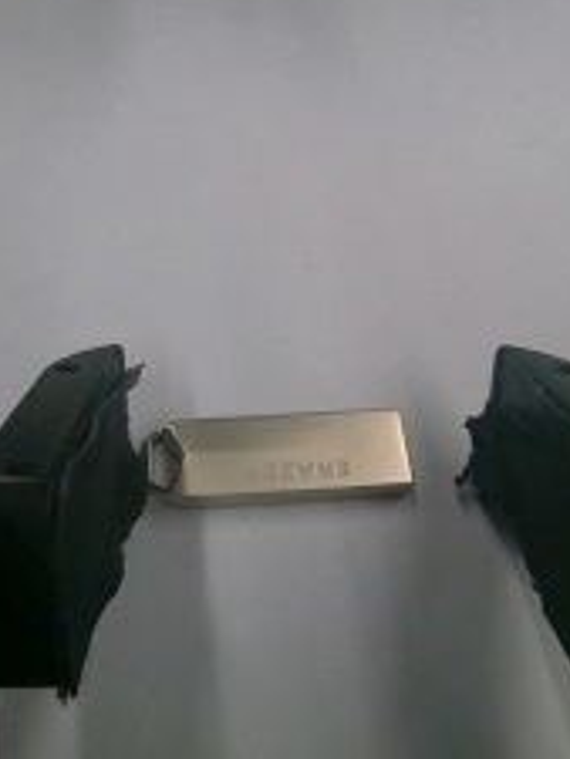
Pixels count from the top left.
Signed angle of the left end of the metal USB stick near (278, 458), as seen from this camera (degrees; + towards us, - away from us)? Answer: 4
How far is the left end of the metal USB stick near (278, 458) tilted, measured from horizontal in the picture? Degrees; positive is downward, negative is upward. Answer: 2
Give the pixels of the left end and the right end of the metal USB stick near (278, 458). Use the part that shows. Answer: (147, 462) and (411, 453)
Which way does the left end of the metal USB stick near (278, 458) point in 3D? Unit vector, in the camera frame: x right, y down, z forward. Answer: (-1.00, 0.03, -0.08)
